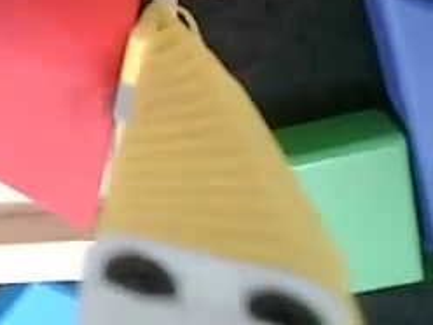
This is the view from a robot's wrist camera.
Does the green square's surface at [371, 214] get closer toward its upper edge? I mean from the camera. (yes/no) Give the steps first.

Normal (right, down, forward): x=0.26, y=0.63, z=-0.73
Result: Yes.

